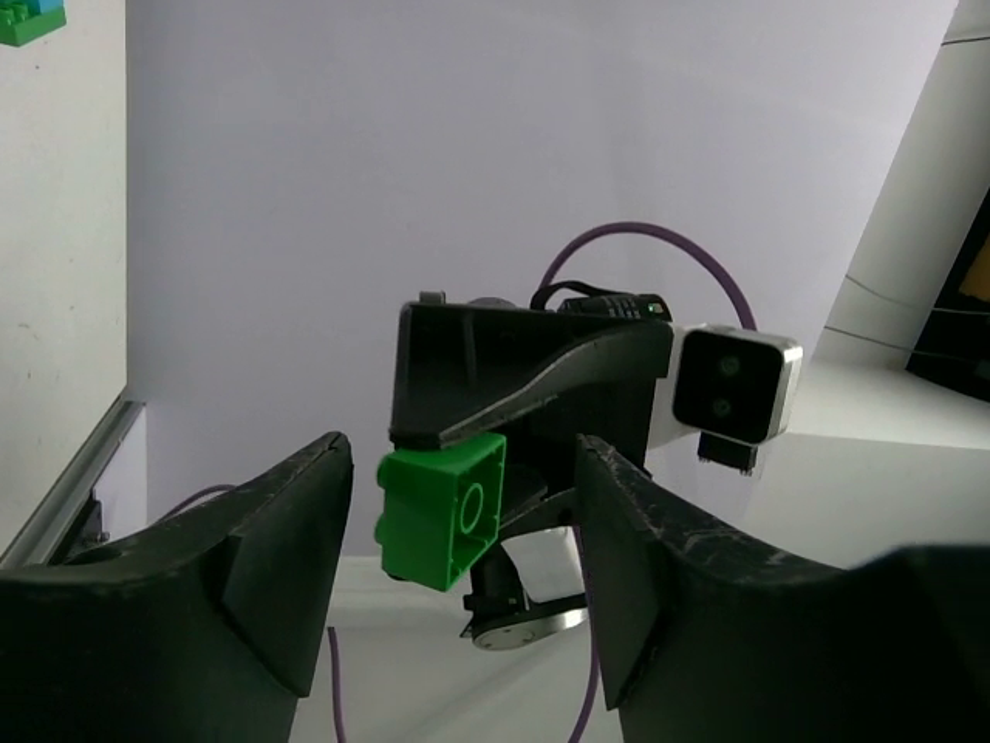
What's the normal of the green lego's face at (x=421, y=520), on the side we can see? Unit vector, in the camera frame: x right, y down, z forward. (-0.40, 0.22, -0.89)
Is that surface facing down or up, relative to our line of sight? down
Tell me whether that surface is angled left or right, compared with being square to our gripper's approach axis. left
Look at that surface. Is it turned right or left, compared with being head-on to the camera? left
